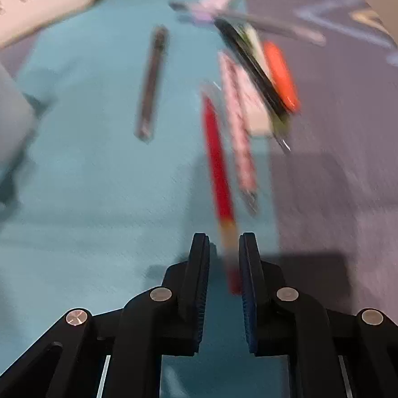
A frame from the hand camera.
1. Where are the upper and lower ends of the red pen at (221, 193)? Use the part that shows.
(206, 91) and (237, 294)
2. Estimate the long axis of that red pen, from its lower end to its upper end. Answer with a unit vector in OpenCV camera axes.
[-0.11, -0.93, 0.36]
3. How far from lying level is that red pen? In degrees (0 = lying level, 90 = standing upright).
1 degree
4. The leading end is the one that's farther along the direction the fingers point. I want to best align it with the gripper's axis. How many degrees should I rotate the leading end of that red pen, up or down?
turn it down by 48 degrees
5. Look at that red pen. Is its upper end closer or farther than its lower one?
farther
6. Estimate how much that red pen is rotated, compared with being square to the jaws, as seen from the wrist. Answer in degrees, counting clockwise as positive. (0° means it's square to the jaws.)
-11
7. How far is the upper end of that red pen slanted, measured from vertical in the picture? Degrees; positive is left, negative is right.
9
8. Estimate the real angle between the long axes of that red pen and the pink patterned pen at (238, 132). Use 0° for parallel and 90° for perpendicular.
4 degrees
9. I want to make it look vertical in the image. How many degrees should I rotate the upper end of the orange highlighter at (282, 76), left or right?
turn it right by 20 degrees
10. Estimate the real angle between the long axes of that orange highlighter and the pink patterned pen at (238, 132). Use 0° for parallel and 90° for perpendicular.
3 degrees
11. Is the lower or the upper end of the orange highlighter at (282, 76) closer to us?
the lower end
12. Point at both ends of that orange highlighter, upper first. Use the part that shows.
(268, 41) and (294, 113)
